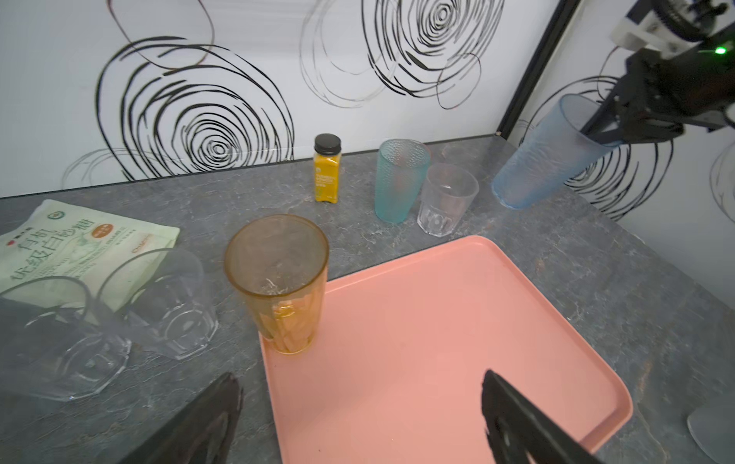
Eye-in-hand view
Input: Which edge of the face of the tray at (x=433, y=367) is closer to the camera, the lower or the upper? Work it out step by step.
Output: Normal (right, down, forward): (0.12, -0.69, -0.72)
Result: Lower.
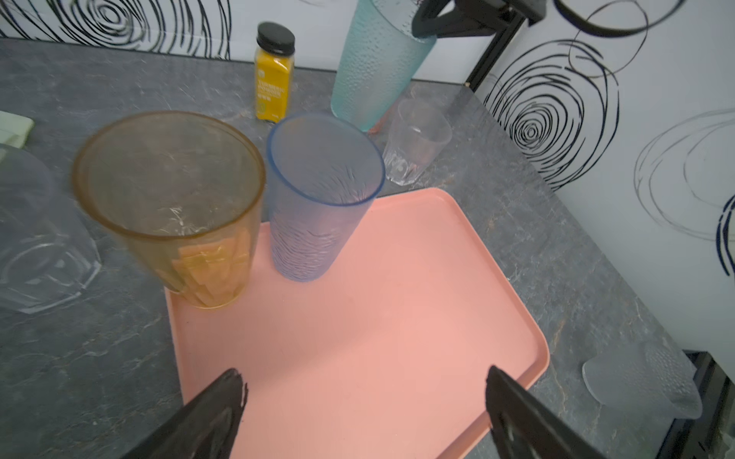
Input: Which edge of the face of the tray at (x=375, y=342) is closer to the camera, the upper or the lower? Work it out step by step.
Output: Normal (right, down, forward): (0.34, -0.52, -0.78)
Result: Lower.
